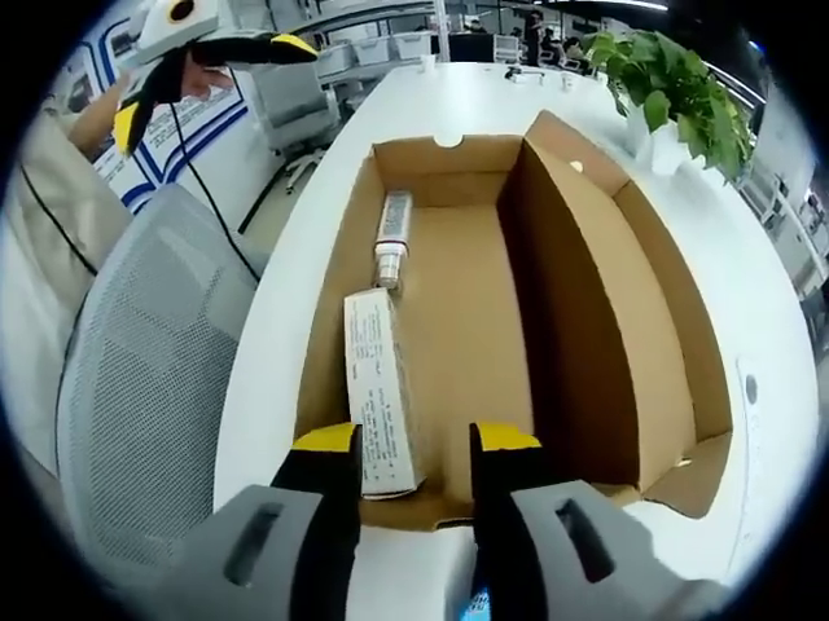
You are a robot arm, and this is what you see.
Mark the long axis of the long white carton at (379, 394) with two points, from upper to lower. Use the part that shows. (366, 289) and (396, 496)
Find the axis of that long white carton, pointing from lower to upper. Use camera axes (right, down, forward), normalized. (-0.18, -0.83, 0.52)
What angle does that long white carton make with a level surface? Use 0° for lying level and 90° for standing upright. 0 degrees
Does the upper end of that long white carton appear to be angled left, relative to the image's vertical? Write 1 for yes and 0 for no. 1
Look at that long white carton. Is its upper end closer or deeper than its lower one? Deeper
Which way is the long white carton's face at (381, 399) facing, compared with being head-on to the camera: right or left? Left
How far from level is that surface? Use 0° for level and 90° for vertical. 3 degrees
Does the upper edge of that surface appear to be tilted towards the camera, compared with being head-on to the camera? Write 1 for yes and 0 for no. 0
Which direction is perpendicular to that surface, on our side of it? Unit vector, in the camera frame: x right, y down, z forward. (-0.08, -0.52, -0.85)
